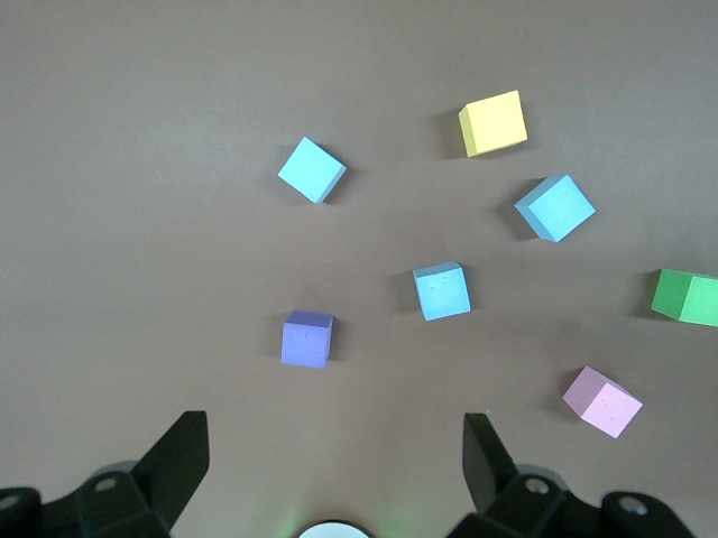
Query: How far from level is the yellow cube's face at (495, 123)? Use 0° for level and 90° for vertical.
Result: 0 degrees
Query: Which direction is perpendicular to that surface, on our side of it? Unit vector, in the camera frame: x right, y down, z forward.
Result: (-0.05, 0.17, -0.98)
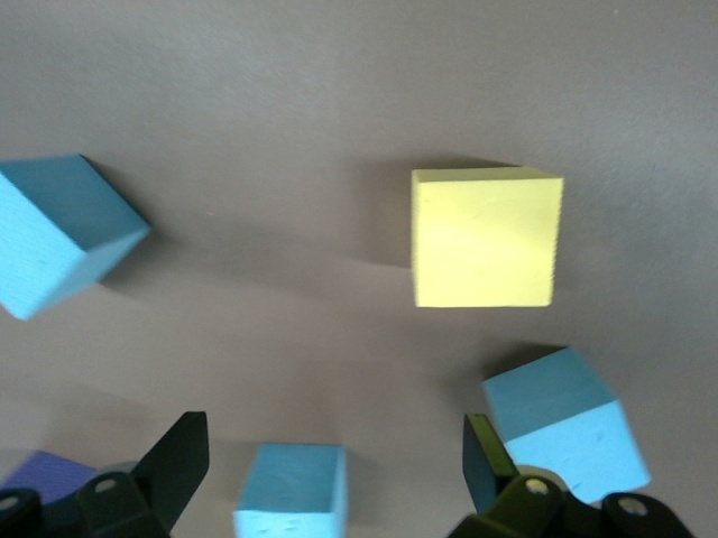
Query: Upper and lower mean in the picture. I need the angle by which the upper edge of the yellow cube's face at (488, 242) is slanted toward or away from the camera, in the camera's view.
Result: 15 degrees toward the camera
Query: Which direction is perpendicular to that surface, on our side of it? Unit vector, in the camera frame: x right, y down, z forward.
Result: (-0.08, 0.31, -0.95)
